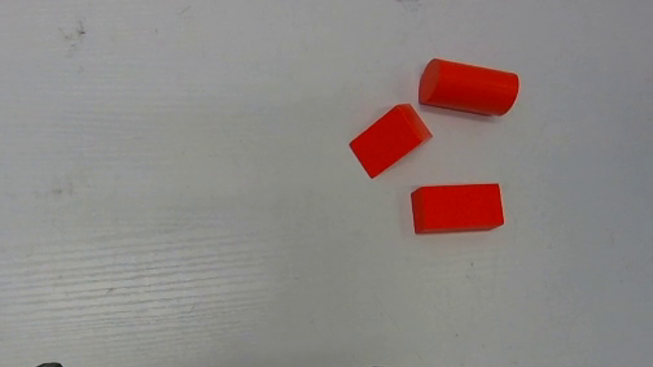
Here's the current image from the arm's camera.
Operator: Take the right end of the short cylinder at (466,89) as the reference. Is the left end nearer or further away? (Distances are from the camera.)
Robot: Nearer.
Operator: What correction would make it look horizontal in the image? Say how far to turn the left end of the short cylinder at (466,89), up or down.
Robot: Turn it 11° down.
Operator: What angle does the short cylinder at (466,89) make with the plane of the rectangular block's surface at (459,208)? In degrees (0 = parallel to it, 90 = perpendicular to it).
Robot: 1°.
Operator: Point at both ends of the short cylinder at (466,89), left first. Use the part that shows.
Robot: (420,79) and (515,99)
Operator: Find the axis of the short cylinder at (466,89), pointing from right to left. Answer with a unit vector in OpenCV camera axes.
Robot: (-0.95, -0.17, -0.26)
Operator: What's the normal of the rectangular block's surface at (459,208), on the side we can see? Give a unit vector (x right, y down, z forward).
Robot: (0.28, -0.28, -0.92)
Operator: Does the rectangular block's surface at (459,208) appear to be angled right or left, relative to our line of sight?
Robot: Right.
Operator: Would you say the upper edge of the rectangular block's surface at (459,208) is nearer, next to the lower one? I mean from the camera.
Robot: No.
